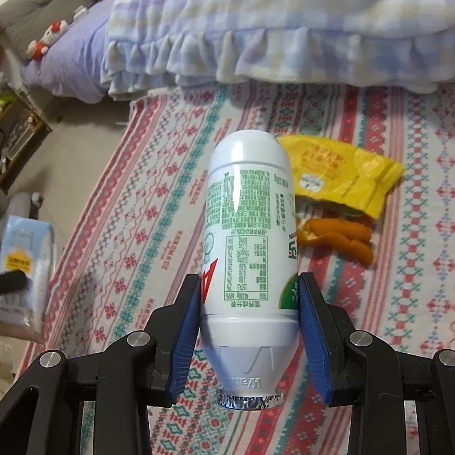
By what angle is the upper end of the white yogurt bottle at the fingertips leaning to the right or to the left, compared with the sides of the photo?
left by 1°
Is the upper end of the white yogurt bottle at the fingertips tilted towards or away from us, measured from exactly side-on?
away
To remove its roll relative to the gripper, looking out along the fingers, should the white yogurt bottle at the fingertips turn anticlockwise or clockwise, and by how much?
turn it clockwise by 1°
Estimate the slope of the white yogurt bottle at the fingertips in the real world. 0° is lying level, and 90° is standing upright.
7°
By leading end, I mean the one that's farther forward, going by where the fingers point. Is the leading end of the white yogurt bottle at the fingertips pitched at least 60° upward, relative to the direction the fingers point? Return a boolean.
false
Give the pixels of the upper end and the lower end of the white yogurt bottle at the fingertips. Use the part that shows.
(247,129) and (251,409)
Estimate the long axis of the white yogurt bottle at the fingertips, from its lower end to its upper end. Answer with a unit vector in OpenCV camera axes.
x=0.02, y=-0.94, z=0.33
